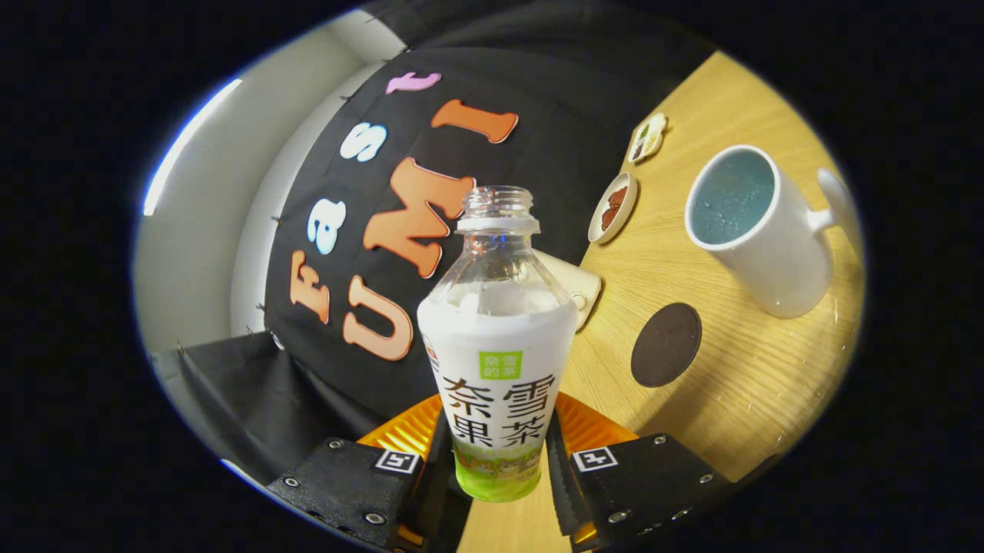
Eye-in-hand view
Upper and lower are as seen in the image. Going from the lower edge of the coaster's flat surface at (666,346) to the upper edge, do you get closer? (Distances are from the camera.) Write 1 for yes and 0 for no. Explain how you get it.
Normal (right, down, forward): x=-0.90, y=-0.44, z=0.03
Result: 0
